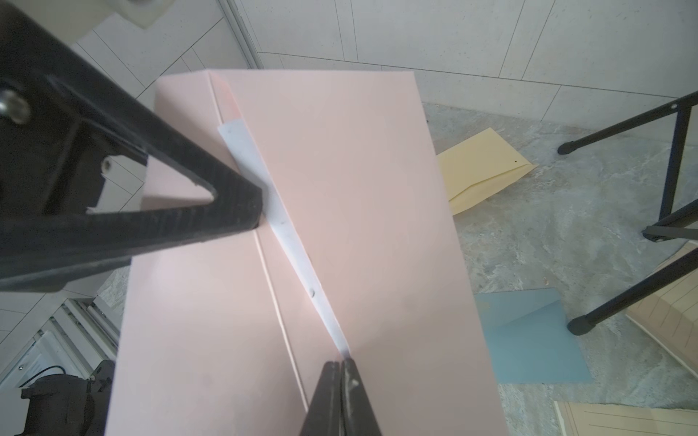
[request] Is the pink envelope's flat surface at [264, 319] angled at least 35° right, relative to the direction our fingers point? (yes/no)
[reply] No
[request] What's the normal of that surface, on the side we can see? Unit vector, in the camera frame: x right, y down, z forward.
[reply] (0.27, -0.27, -0.92)
